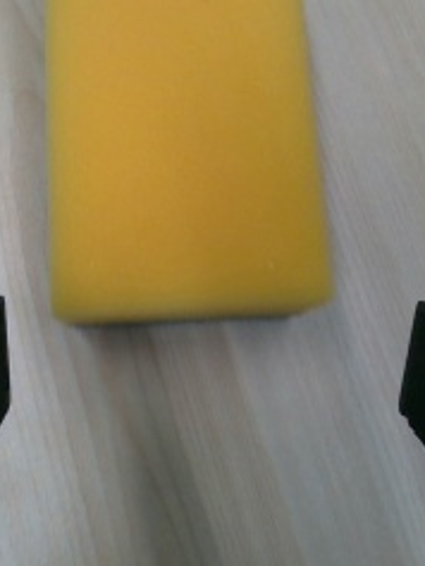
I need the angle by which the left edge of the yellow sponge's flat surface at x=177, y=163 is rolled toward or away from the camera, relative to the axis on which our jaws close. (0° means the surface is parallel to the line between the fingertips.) 1 degree toward the camera
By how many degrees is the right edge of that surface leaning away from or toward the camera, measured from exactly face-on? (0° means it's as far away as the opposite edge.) 4 degrees away from the camera
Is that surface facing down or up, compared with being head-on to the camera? up
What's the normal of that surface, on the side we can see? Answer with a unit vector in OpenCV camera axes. (0.13, -0.13, -0.98)
